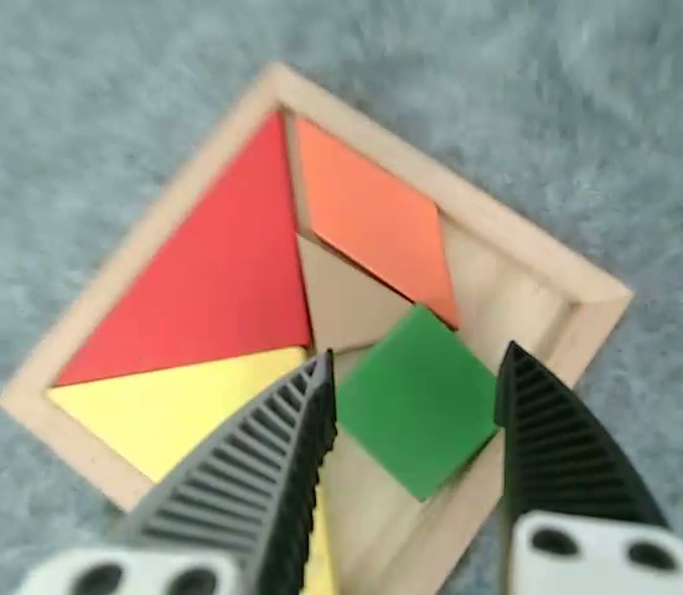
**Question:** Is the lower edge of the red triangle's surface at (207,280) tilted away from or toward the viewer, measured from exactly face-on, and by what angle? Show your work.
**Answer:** Normal (right, down, forward): x=-0.16, y=-0.18, z=-0.97
Result: toward by 13 degrees

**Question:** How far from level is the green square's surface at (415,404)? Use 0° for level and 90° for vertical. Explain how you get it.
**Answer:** Normal (right, down, forward): x=-0.13, y=-0.15, z=-0.98
Up: x=-0.14, y=-0.19, z=-0.97
Result: 2 degrees

